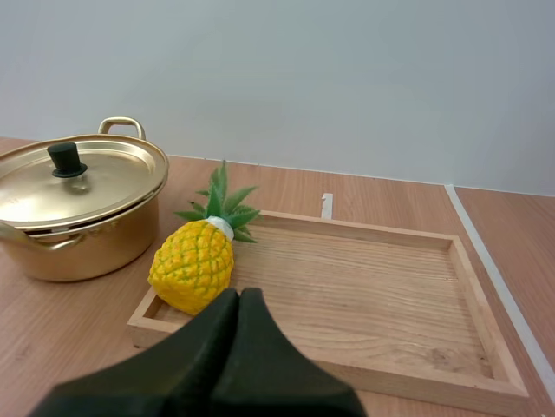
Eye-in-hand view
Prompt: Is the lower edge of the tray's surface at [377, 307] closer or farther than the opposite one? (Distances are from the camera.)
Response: Closer

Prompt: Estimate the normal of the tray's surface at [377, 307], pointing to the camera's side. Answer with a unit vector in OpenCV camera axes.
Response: [0.04, -0.82, -0.57]

